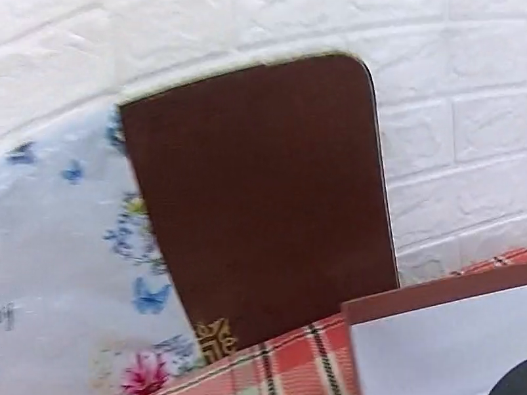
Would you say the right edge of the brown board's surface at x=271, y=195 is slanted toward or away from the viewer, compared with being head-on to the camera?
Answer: Away from the viewer
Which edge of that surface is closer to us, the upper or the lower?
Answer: The upper edge
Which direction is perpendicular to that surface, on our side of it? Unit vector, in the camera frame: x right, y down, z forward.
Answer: [0.14, 0.24, -0.96]
